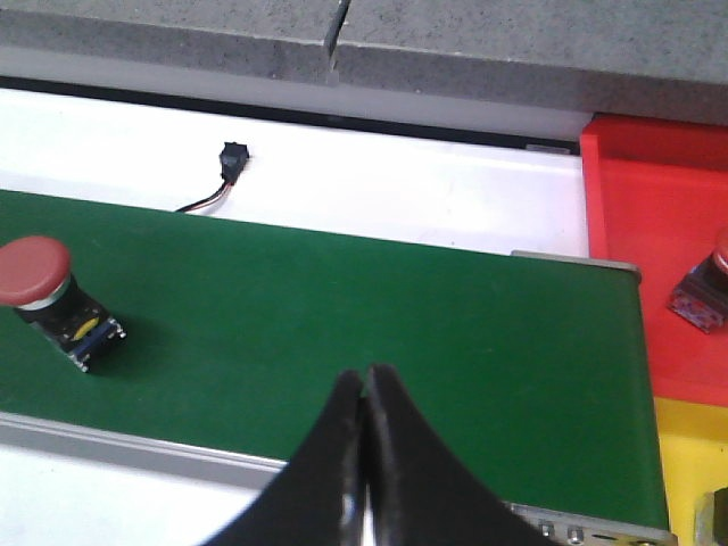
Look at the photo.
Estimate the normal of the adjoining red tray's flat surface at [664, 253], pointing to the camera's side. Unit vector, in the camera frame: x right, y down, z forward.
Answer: (0.01, -0.56, -0.83)
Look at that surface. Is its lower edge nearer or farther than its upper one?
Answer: nearer
